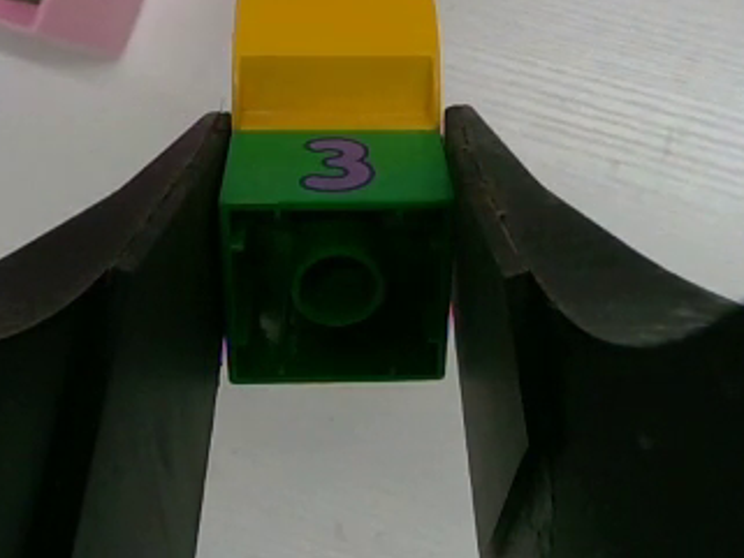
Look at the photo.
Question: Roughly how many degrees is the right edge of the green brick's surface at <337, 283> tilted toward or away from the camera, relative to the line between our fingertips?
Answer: 2 degrees away

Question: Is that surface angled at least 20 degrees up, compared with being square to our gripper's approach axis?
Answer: yes

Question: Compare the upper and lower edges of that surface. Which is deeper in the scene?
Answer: lower

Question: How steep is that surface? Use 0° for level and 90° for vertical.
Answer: 25 degrees

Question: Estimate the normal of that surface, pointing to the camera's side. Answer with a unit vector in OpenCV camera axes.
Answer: x=0.02, y=0.49, z=-0.87

